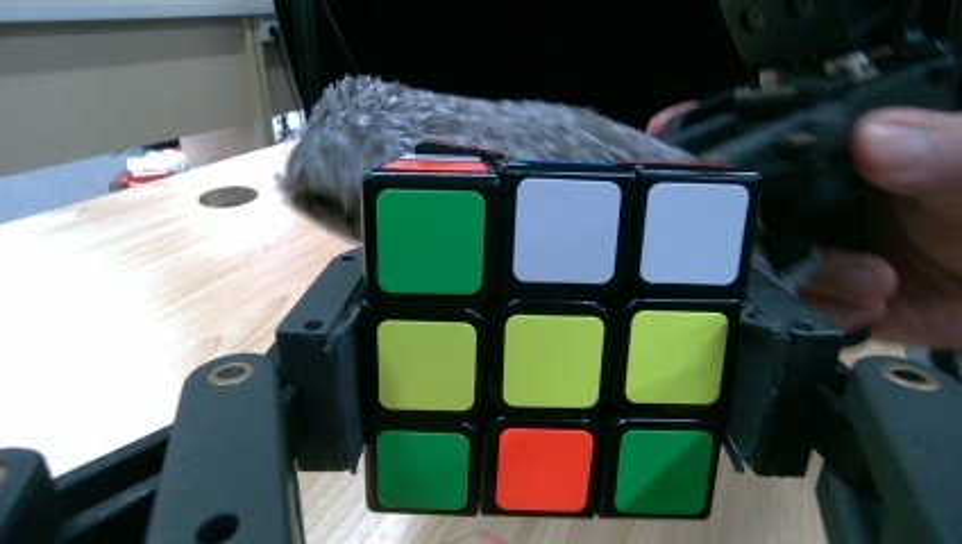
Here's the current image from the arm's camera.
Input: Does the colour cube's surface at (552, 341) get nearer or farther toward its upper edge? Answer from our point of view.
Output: nearer
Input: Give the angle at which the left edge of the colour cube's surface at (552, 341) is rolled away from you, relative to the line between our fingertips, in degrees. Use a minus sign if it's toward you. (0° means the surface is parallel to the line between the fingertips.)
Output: 3
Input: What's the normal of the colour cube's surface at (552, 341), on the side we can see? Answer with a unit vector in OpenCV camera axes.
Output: x=-0.05, y=0.20, z=-0.98
